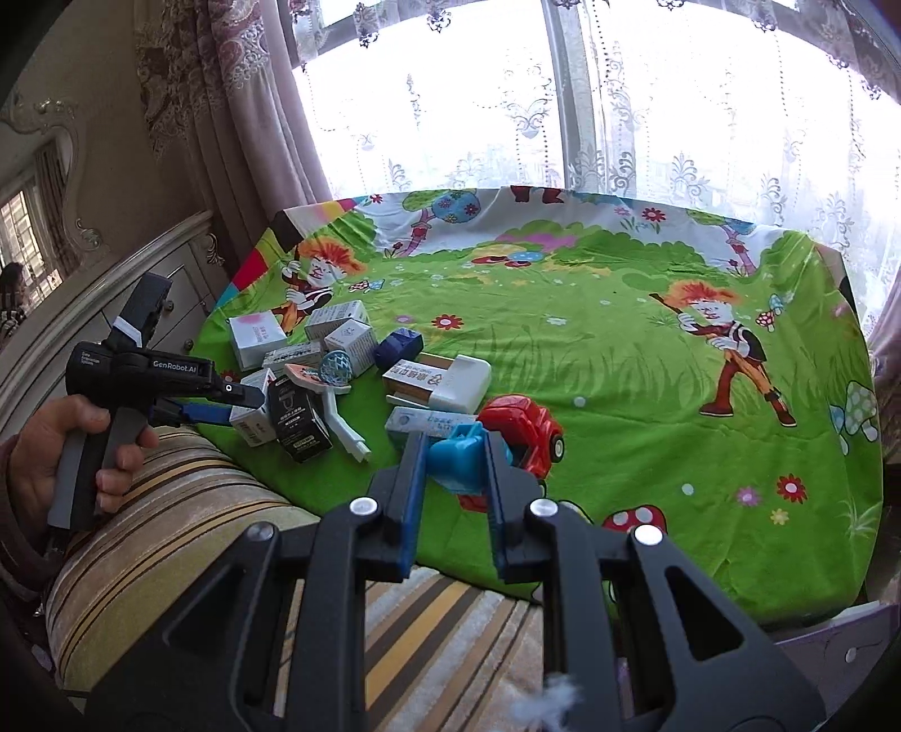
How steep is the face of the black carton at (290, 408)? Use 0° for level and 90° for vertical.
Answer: 3°
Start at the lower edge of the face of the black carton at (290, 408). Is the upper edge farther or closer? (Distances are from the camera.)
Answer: Farther
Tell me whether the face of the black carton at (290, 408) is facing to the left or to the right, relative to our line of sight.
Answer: Left
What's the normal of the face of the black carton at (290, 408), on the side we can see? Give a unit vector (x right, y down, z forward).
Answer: [-0.19, -0.72, -0.67]
